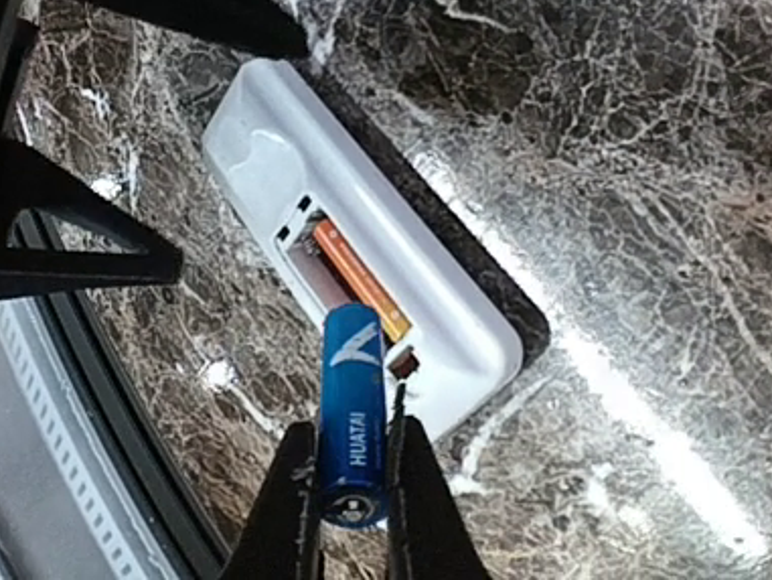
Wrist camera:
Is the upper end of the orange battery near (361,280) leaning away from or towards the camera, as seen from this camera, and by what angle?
21° away

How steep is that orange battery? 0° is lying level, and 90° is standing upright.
1°

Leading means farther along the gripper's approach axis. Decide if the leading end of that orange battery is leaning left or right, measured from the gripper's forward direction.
left

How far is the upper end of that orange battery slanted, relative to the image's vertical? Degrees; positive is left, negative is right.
40

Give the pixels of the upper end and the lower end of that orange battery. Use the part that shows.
(316,225) and (407,334)

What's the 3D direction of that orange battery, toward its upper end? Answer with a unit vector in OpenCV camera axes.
[-0.61, -0.73, 0.32]

